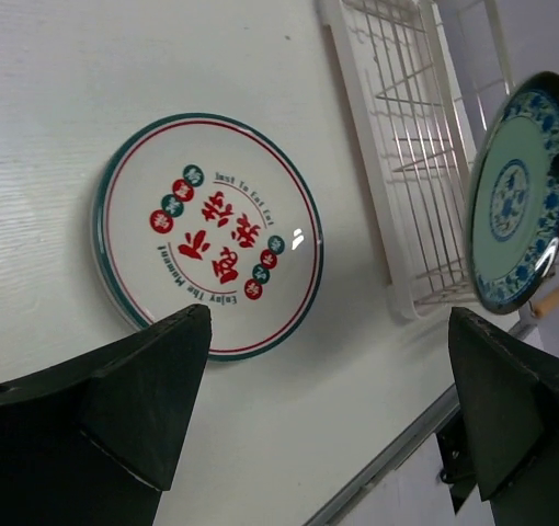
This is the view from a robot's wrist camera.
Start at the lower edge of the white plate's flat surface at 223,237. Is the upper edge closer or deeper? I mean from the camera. Deeper.
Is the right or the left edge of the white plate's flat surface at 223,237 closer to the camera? Left.
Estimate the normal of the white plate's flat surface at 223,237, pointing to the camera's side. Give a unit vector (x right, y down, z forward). [0.60, -0.14, -0.79]
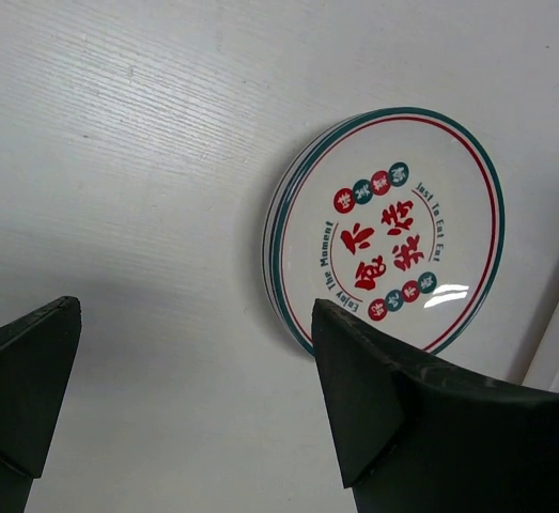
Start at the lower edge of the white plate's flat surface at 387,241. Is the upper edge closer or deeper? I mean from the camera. Closer.
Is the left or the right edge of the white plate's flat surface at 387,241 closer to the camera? Left.
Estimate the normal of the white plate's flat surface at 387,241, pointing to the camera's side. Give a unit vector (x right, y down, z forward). [0.41, 0.20, -0.89]
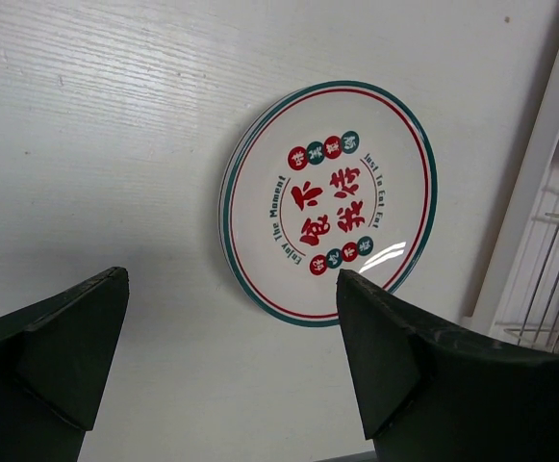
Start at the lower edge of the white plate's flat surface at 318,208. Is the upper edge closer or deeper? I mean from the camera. Closer.
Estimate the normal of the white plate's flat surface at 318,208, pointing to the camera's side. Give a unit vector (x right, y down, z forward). [0.45, 0.23, -0.87]
